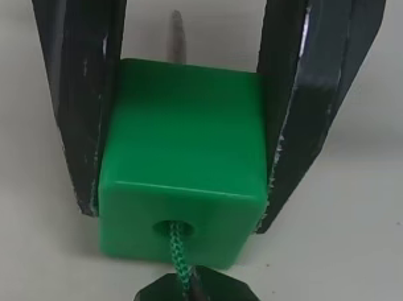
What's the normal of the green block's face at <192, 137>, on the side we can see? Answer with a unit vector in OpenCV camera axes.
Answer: [0.16, -0.59, -0.79]
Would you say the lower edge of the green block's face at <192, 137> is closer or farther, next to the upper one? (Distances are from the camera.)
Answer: Closer
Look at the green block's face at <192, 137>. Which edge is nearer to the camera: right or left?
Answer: Left
